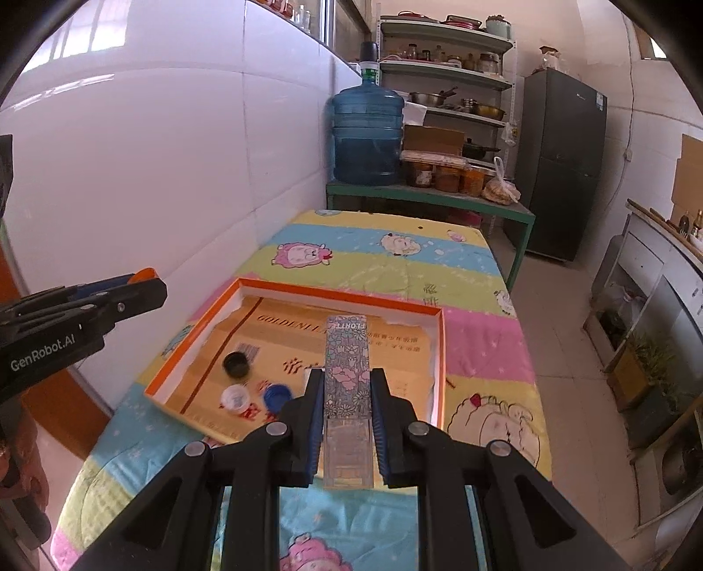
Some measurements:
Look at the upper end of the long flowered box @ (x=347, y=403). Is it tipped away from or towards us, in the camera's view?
Away.
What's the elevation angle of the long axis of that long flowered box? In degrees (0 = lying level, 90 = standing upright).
17°.
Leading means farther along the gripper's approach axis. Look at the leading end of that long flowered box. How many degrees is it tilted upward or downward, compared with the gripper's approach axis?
42° up.
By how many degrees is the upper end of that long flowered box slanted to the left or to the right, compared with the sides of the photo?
1° left.
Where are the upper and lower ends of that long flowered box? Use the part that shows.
(x=346, y=315) and (x=348, y=490)
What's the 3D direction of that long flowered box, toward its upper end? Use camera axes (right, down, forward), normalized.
(-0.02, -0.79, 0.62)
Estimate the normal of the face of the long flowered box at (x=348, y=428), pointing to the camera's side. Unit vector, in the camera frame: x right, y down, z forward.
(-0.02, -0.61, -0.80)
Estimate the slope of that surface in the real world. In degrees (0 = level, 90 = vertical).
18°.
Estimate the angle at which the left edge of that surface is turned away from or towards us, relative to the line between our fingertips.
2° away.
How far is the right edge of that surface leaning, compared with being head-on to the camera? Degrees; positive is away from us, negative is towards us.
-2
